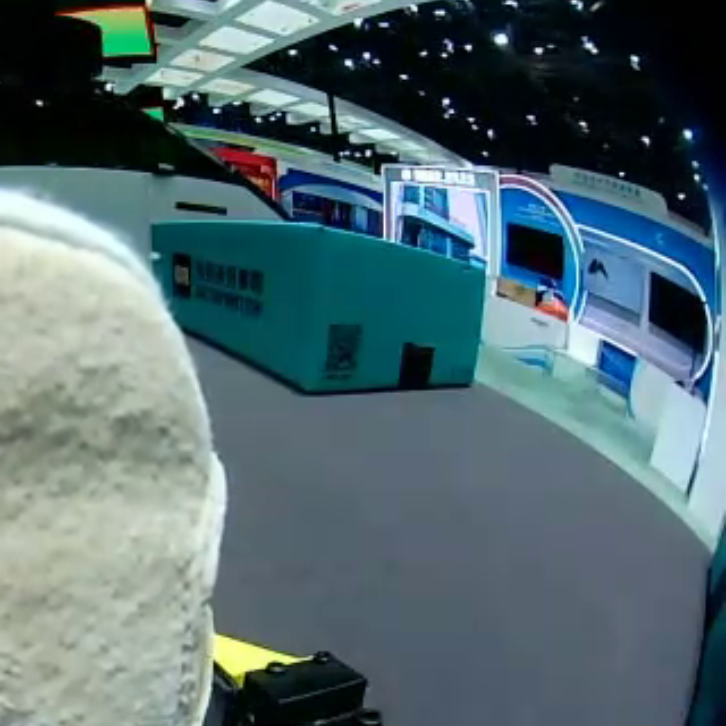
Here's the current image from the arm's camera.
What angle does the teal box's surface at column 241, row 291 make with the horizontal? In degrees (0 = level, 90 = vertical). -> 89 degrees
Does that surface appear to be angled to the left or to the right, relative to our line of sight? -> Left
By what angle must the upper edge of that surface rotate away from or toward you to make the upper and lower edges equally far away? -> Turn it toward me by 2 degrees
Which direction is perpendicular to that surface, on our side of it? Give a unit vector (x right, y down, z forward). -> [-0.68, 0.01, -0.73]
